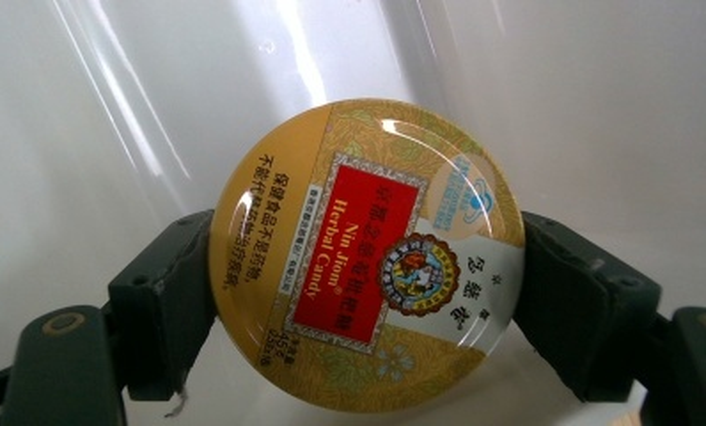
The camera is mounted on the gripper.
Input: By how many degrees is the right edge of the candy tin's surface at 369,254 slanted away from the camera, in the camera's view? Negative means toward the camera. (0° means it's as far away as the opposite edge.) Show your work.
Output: Normal (right, down, forward): (0.07, 0.14, -0.99)
Result: 6
